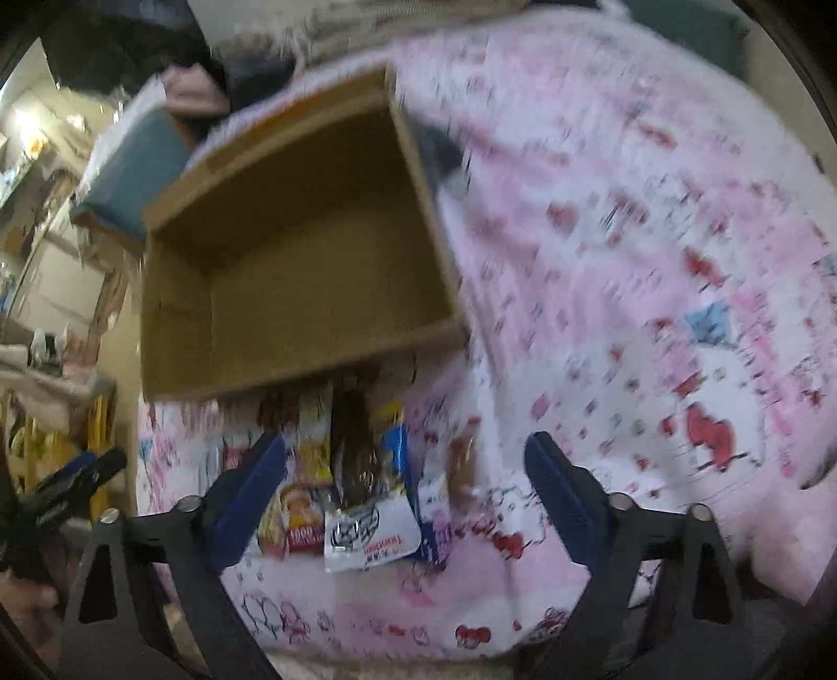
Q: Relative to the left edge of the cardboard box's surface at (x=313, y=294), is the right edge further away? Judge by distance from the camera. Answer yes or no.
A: no
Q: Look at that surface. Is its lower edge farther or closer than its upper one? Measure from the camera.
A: closer
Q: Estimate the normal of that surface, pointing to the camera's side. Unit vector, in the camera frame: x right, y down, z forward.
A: [-0.22, -0.18, -0.96]
